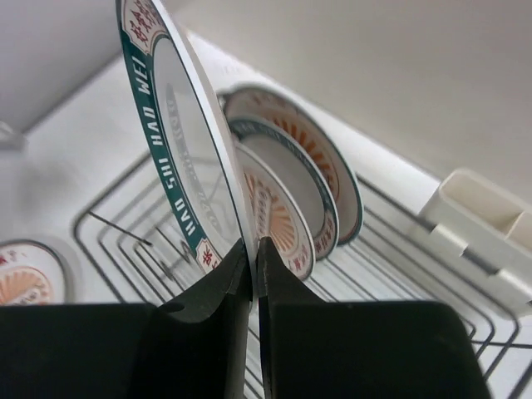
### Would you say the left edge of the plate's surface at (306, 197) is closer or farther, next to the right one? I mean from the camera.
Farther

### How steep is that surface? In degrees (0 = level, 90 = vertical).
58 deg

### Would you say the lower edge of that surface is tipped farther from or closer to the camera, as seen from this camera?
Farther from the camera

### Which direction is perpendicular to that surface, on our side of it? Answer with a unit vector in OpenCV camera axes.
(-0.69, 0.32, -0.64)

